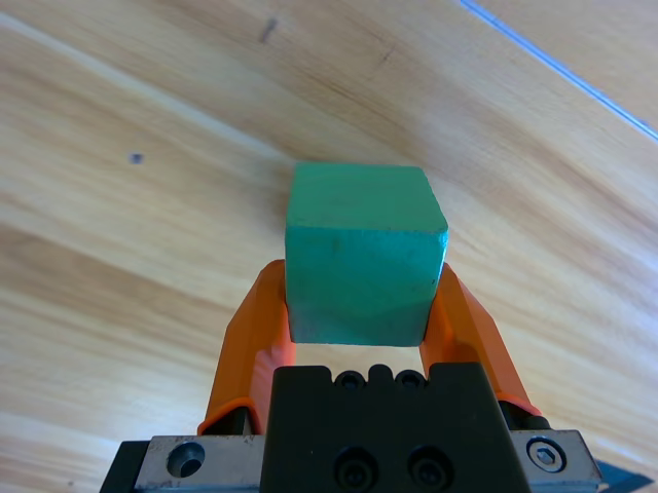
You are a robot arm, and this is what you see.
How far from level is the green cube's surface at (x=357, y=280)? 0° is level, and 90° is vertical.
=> 2°
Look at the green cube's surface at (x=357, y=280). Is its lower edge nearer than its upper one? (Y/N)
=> N
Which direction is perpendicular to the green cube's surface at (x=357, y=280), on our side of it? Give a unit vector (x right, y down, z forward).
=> [-0.04, 0.58, -0.81]
